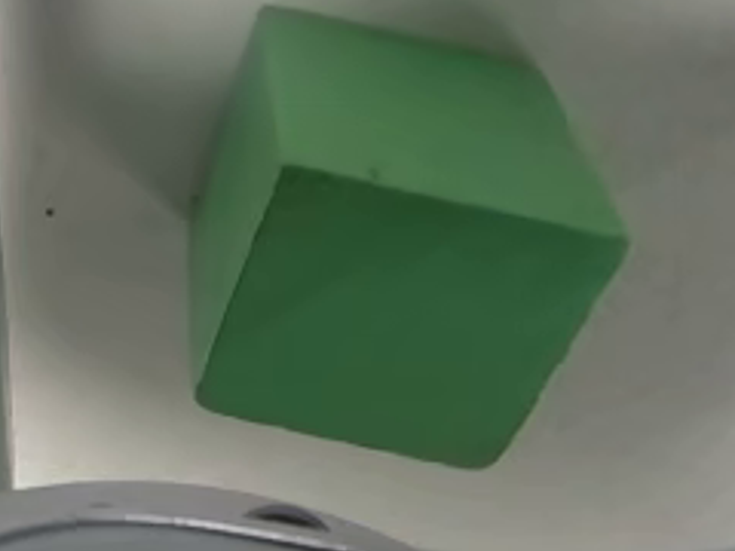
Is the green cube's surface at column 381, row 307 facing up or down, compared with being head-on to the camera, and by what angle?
Down by 40°.
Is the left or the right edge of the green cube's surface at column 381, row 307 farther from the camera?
The right edge.
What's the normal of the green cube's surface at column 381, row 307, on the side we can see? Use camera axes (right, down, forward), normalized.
(0.11, 0.61, -0.78)
